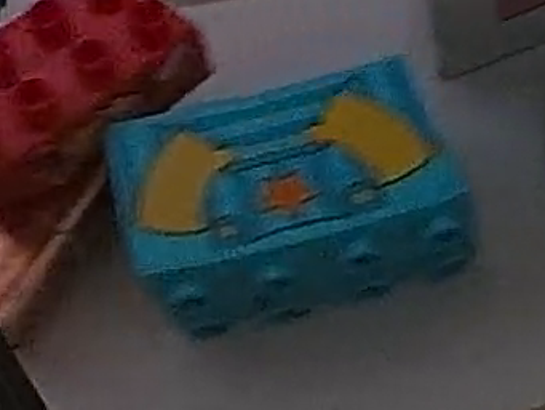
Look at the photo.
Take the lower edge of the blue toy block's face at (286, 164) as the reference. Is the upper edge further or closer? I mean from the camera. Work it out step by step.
Normal (right, down, forward): x=-0.18, y=-0.46, z=-0.87
Result: Further
